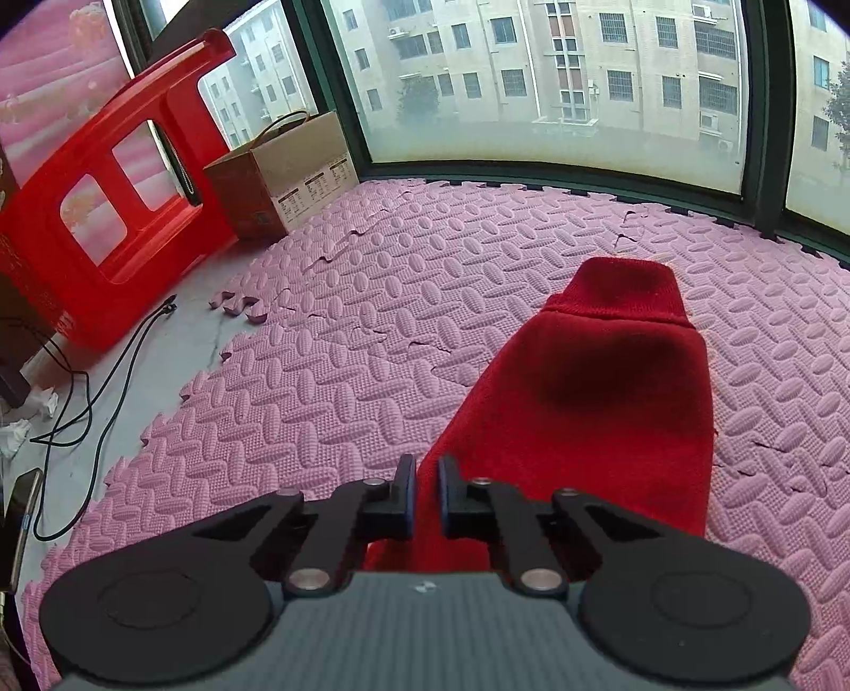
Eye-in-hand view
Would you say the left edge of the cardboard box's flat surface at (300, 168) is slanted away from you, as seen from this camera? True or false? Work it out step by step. Normal (right, down, forward): [0.83, 0.21, -0.52]
Result: false
